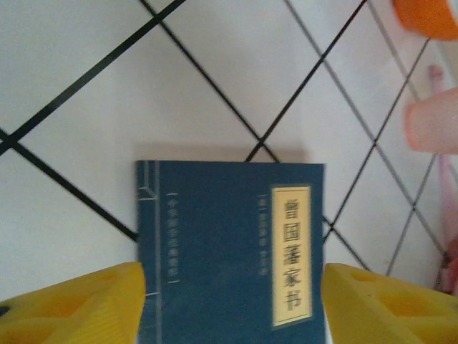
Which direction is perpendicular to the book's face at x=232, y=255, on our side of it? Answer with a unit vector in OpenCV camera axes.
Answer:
(0.49, -0.04, -0.87)
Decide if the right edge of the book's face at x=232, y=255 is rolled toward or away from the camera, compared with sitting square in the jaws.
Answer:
Away from the camera.
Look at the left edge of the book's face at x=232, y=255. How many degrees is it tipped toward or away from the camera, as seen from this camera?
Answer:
Toward the camera by 31 degrees.
